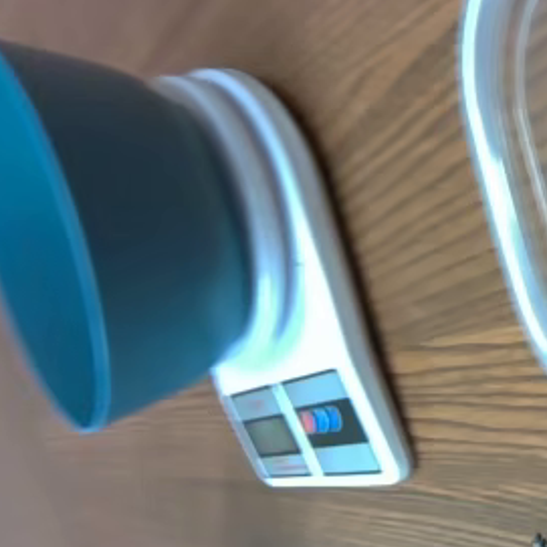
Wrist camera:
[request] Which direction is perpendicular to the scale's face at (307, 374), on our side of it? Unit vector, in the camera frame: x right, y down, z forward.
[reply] x=-0.85, y=0.29, z=-0.44
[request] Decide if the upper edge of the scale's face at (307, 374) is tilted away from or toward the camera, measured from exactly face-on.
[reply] Toward
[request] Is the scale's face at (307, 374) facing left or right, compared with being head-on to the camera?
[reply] Left
